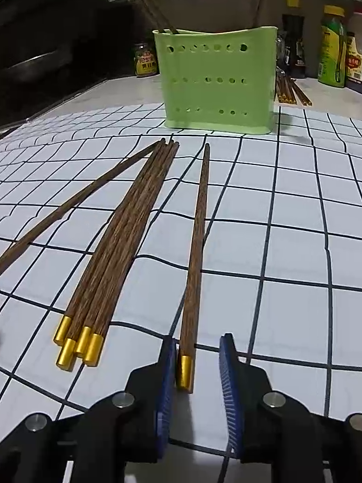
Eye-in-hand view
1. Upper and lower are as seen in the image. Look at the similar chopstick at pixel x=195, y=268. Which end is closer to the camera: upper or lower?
The lower end.
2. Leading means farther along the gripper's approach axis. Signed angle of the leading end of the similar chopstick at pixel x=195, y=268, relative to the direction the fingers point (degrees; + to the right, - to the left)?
5
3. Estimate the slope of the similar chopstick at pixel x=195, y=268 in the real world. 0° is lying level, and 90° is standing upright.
0 degrees.
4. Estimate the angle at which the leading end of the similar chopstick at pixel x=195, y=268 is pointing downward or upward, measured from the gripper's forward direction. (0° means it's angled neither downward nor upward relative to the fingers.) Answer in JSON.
{"direction": "up", "degrees": 34}
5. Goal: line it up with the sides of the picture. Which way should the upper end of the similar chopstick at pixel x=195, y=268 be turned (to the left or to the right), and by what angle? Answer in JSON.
{"turn": "left", "degrees": 6}
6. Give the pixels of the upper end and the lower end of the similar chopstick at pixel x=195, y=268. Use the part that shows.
x=207, y=143 and x=183, y=392
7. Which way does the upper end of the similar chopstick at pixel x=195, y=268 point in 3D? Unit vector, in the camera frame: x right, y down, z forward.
[0.11, -0.66, 0.74]
